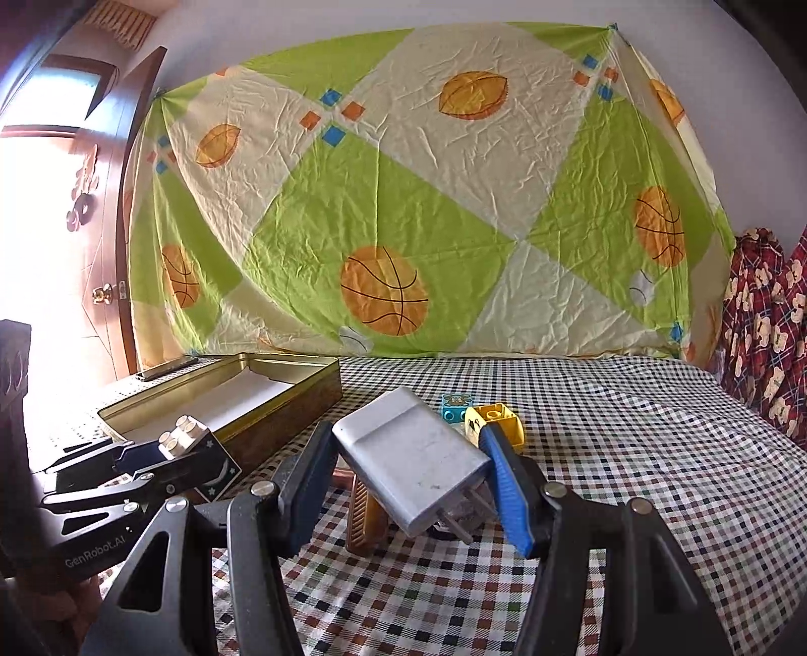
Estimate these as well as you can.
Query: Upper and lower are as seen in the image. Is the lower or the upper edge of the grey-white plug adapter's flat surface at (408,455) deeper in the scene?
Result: The upper edge.
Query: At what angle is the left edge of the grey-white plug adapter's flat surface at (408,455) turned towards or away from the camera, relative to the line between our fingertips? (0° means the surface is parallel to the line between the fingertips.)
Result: 0°.
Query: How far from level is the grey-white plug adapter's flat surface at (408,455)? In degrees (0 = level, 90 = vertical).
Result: 25°.
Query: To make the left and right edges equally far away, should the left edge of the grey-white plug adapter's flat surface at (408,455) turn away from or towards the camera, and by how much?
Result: 0°.
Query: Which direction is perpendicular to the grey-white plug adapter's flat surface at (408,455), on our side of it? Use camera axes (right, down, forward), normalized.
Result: (-0.01, -0.82, -0.57)
